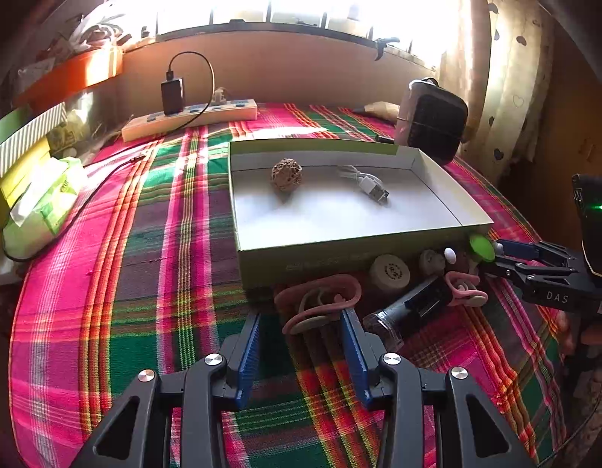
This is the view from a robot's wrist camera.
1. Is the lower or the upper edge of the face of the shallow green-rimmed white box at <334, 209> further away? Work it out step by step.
Normal (right, down, forward): x=0.12, y=-0.70, z=-0.71
Result: Upper.
